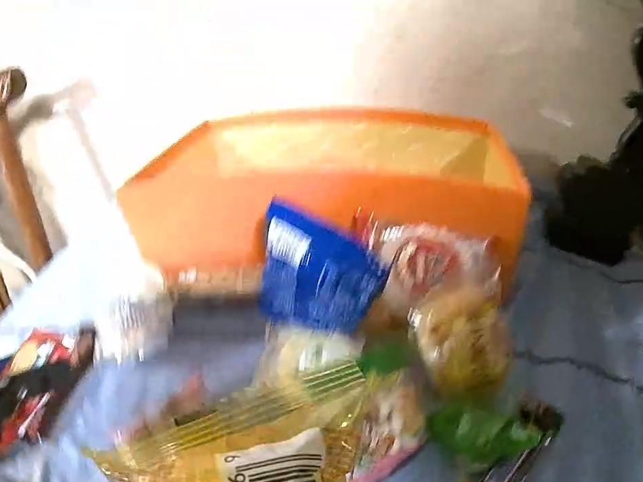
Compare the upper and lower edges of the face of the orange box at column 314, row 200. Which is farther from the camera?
Lower.
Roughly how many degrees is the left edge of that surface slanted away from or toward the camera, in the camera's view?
13 degrees away.
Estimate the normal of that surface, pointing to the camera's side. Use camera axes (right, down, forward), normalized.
[-0.19, 0.51, -0.84]
